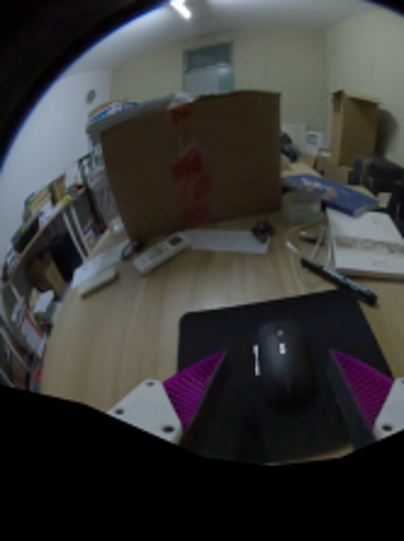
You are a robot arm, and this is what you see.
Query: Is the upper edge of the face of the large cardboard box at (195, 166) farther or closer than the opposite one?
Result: closer
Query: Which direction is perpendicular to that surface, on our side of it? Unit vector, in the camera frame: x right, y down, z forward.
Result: x=0.04, y=0.63, z=-0.78
